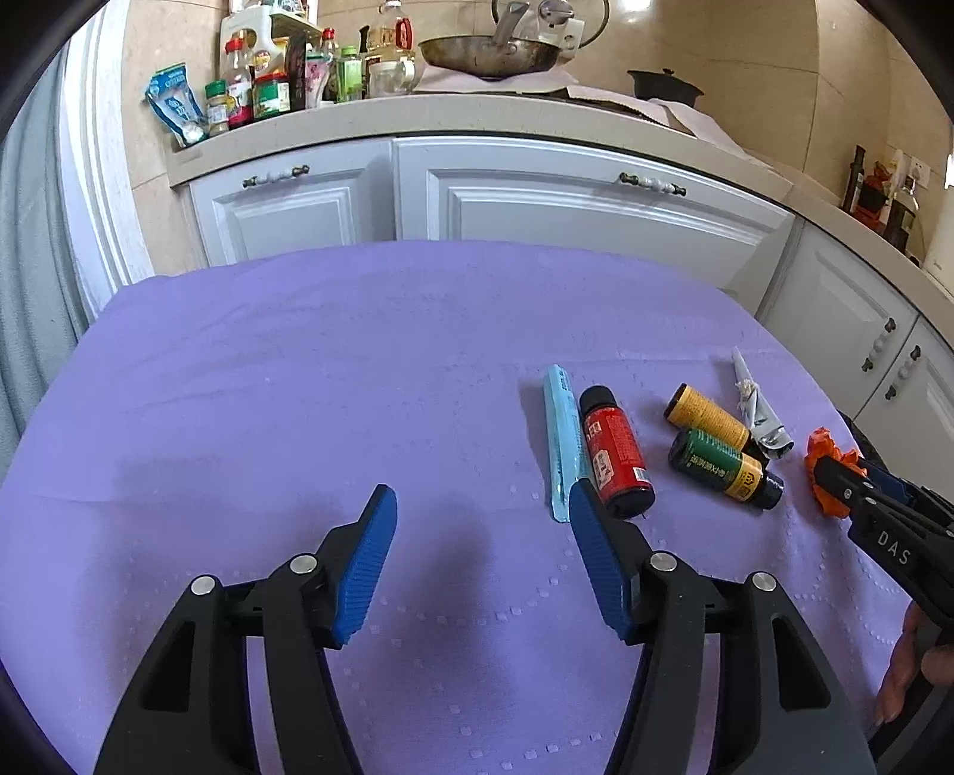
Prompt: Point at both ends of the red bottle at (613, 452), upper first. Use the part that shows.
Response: (591, 386) and (632, 518)

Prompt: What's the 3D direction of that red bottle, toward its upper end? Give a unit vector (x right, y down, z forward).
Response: x=0.00, y=-0.65, z=0.76

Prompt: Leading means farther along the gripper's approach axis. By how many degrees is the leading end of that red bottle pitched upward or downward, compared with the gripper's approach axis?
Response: 27 degrees up

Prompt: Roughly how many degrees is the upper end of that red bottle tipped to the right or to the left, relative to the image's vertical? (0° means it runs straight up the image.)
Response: 17 degrees left

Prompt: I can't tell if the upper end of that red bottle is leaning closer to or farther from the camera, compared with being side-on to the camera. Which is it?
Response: Farther

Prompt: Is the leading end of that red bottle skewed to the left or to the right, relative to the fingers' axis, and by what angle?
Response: 0 degrees

